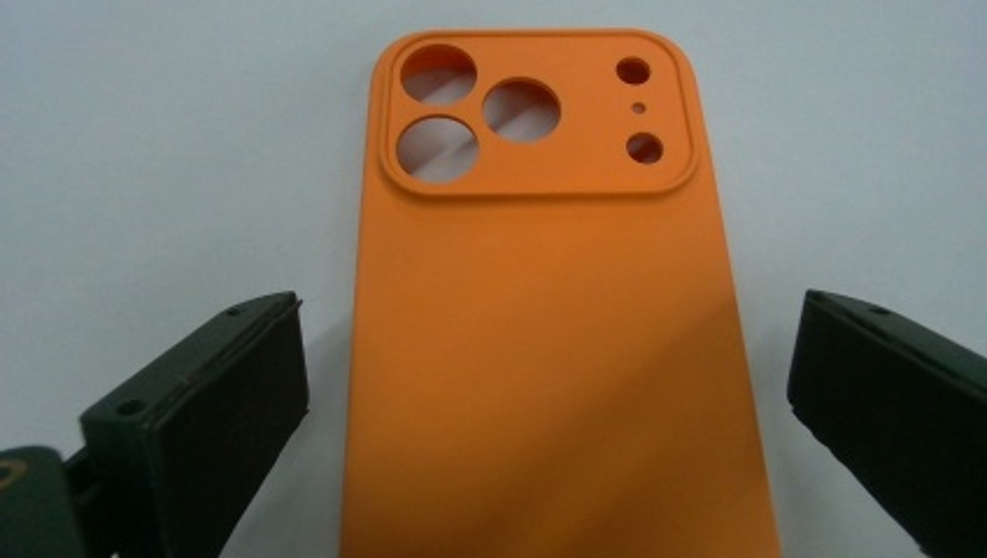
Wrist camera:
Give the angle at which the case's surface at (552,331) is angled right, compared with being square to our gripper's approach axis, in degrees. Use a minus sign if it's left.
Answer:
2
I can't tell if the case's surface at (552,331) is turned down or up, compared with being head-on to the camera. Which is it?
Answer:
up
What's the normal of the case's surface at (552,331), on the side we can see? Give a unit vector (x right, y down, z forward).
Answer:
[0.02, -0.31, -0.95]
